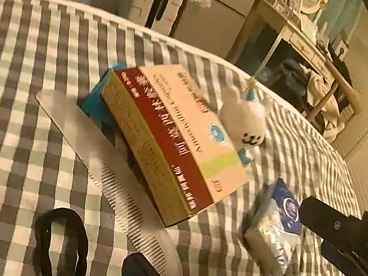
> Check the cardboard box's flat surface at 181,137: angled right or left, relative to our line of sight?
right
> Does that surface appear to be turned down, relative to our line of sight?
no
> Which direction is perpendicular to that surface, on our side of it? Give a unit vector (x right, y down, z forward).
x=0.58, y=-0.48, z=-0.66
